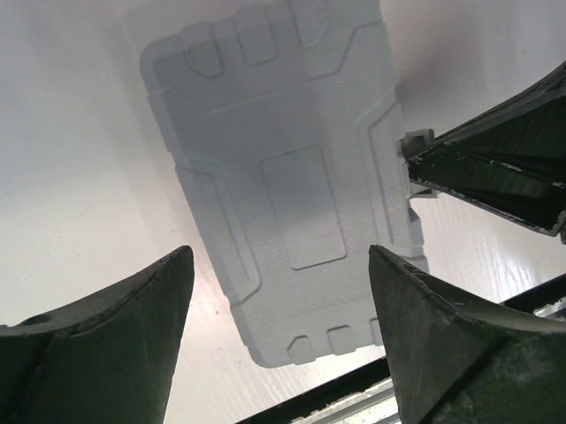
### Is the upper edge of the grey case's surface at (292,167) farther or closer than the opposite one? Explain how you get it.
Normal (right, down, forward): [0.00, 0.31, -0.95]
Result: closer

